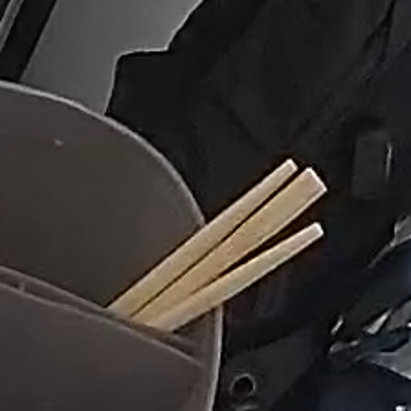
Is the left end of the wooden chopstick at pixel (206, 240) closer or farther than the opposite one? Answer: farther
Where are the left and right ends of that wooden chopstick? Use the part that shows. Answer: (115, 317) and (294, 161)
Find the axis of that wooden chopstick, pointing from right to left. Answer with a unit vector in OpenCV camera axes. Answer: [-0.76, 0.63, 0.15]
